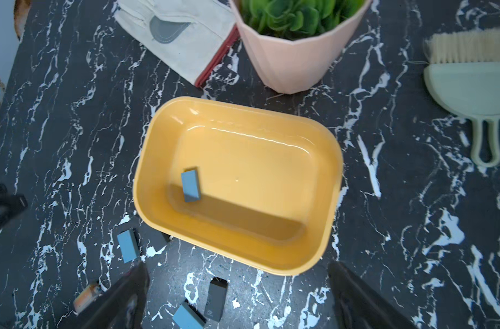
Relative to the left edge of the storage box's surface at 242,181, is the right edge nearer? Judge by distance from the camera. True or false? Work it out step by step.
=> Normal (right, down, forward): x=-0.15, y=-0.13, z=-0.98
Result: True
